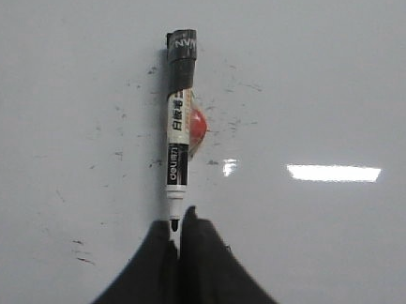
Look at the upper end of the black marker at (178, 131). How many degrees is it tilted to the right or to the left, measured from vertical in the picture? right by 2 degrees
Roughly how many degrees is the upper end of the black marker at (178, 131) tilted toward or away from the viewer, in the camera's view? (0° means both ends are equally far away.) away by 6 degrees
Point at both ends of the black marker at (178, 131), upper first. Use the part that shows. (182, 30) and (174, 230)
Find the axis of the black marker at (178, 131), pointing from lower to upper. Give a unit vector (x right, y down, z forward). [0.04, -1.00, 0.06]
